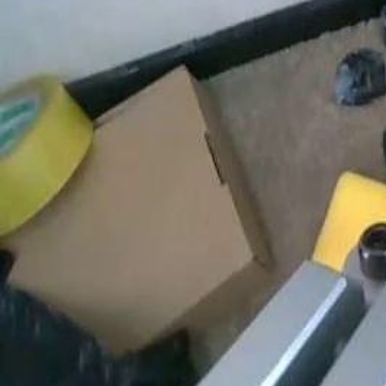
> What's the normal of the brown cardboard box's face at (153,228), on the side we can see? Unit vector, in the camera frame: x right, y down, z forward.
x=-0.40, y=-0.35, z=-0.85
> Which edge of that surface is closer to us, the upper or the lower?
lower
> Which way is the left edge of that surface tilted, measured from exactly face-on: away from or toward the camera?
away
